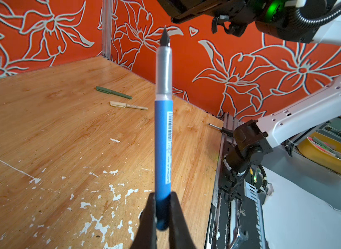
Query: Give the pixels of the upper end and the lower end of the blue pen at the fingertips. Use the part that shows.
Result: x=165, y=28 and x=161, y=230
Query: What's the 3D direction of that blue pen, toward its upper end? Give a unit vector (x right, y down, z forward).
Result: x=0.02, y=-0.99, z=-0.13
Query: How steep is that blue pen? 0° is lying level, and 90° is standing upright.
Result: 53 degrees
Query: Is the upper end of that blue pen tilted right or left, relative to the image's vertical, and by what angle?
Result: right by 1 degree
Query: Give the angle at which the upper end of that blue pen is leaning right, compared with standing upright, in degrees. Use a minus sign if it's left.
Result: -24
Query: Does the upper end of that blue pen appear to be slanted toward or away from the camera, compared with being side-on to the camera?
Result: toward
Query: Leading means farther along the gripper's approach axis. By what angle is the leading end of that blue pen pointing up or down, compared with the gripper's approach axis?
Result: up by 69 degrees
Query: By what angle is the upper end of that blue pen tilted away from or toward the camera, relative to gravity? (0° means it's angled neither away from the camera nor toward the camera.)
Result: away by 31 degrees
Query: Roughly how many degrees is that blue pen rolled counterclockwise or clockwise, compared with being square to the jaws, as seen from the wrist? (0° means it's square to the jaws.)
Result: clockwise by 1 degree
